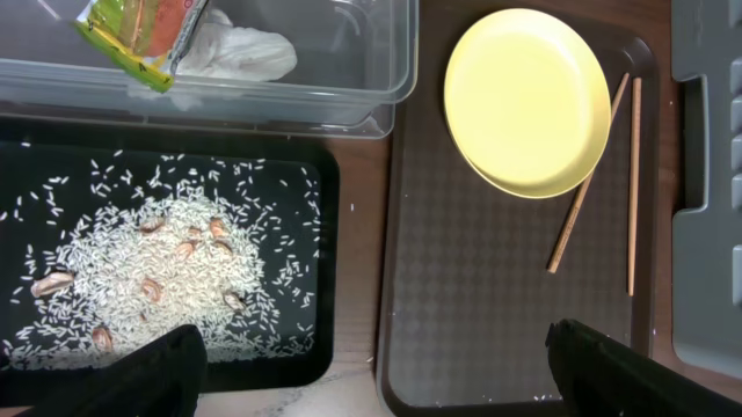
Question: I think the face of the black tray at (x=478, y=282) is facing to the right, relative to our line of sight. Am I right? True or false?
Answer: true

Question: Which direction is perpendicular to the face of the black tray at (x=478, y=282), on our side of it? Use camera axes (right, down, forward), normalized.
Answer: x=0.24, y=-0.05, z=-0.97

